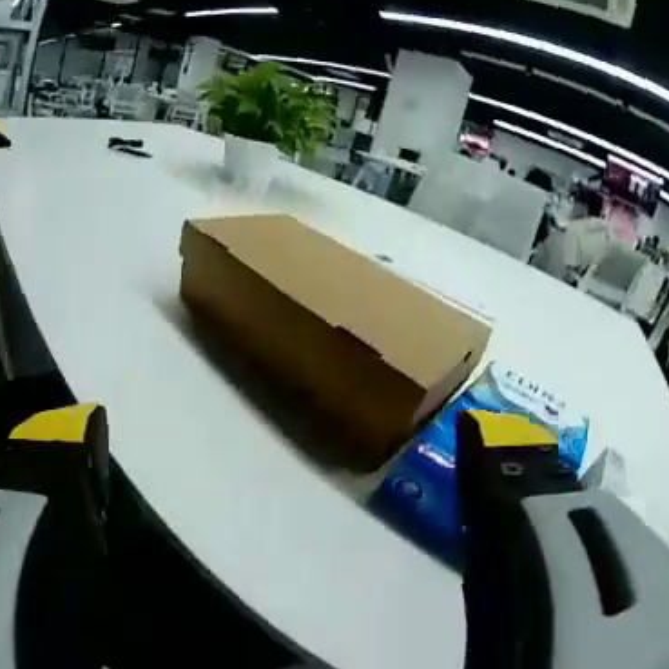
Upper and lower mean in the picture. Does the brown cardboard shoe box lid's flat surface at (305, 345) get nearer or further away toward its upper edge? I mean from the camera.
nearer

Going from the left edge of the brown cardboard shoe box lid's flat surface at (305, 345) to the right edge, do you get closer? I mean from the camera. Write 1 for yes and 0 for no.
1

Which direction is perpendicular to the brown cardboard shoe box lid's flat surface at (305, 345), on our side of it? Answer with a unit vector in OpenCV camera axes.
x=-0.59, y=0.28, z=-0.75

